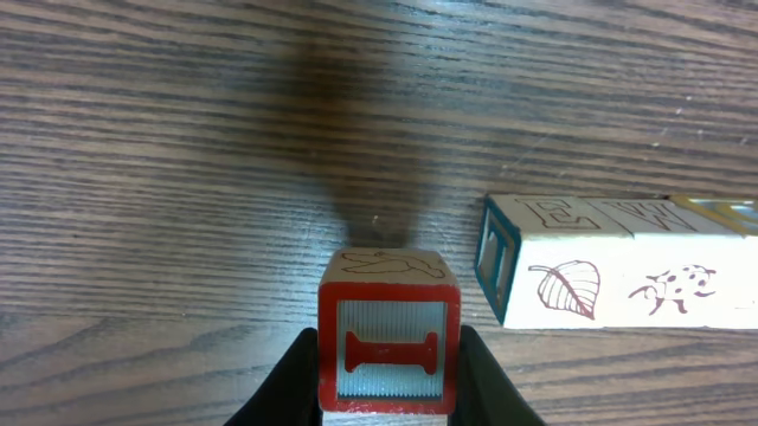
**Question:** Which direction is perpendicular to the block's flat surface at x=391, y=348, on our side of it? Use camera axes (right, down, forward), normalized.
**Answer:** x=-0.02, y=0.05, z=-1.00

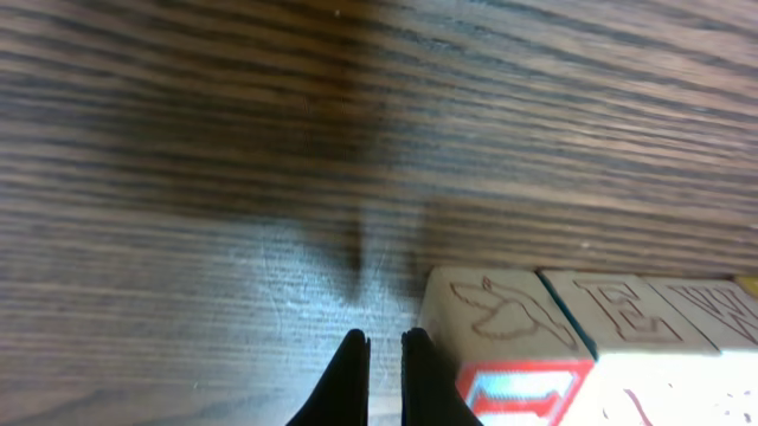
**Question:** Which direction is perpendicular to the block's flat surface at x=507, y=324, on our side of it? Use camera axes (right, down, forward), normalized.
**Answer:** x=0.07, y=-0.82, z=-0.56

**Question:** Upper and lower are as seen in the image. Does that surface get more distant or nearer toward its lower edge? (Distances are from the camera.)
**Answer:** nearer

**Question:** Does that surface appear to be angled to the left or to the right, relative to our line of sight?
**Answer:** right

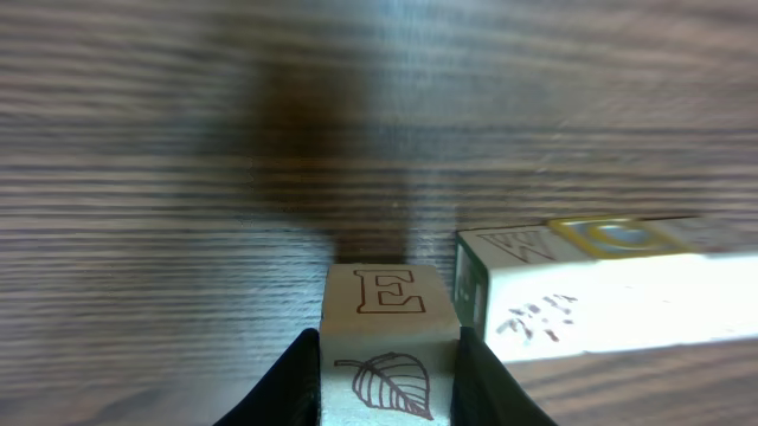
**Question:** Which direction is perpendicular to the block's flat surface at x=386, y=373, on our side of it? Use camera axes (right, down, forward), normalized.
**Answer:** x=0.05, y=0.19, z=-0.98

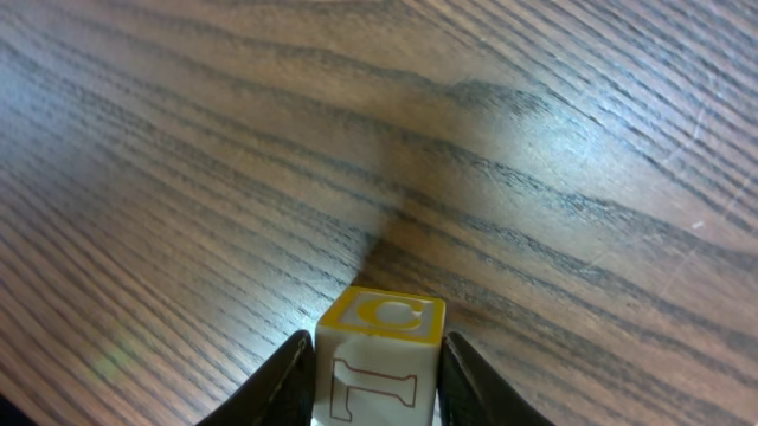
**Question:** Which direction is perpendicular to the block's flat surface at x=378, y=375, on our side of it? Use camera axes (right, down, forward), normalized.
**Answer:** x=-0.12, y=0.14, z=-0.98

